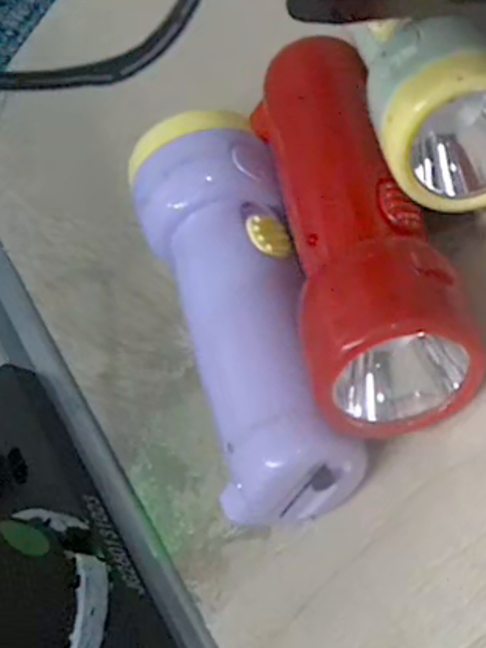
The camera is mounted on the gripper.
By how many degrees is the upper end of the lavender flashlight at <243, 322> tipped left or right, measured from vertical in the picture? 16 degrees left
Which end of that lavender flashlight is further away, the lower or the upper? upper
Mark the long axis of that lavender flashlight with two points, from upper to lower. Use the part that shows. <182, 114> and <301, 522>
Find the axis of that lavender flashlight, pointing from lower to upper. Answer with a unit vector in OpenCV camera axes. x=-0.23, y=-0.78, z=0.58
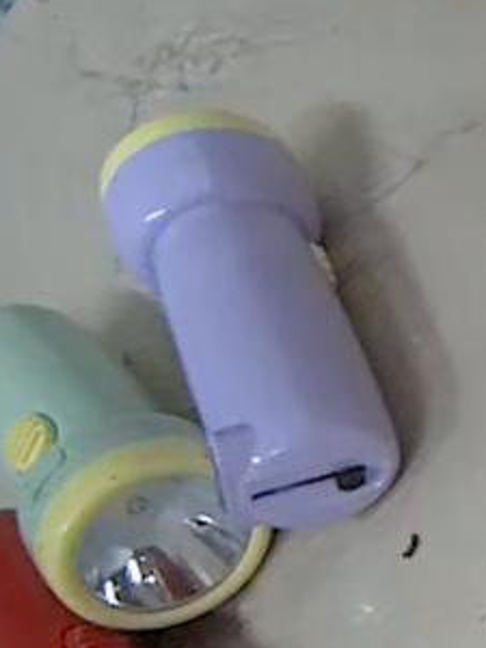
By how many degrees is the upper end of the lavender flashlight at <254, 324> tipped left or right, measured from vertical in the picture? 21 degrees left
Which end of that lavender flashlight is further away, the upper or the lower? upper
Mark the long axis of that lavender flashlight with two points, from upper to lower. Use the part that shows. <172, 115> and <331, 522>
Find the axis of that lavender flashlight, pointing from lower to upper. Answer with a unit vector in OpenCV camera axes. x=-0.23, y=-0.70, z=0.67
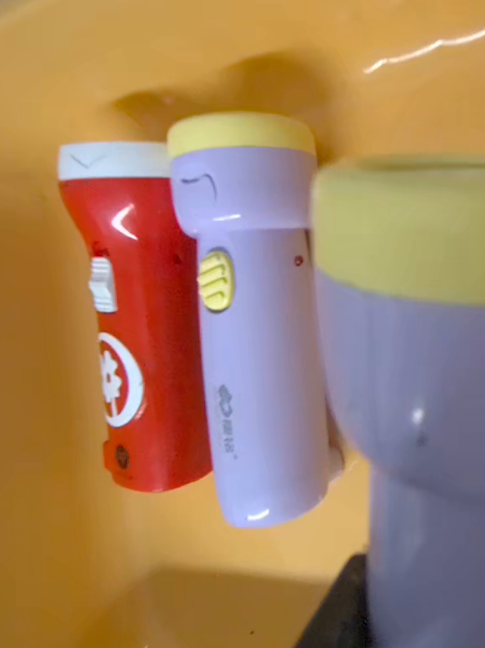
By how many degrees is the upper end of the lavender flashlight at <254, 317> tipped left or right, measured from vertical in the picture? 7 degrees left
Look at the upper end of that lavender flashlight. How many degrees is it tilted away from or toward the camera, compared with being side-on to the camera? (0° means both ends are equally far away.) 6 degrees toward
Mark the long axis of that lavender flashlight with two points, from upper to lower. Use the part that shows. <231, 113> and <279, 523>
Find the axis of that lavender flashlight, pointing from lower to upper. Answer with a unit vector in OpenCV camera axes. x=-0.13, y=-0.99, z=-0.10
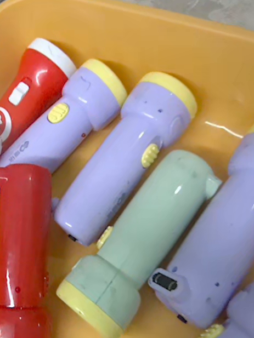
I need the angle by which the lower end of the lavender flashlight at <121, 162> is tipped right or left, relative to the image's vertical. 37 degrees left
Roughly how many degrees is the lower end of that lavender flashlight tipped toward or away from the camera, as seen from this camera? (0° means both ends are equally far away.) 15 degrees toward
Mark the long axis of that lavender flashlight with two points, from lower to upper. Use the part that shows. <67, 235> and <181, 82>
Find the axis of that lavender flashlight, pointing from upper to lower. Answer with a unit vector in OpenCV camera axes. x=-0.59, y=0.77, z=-0.24
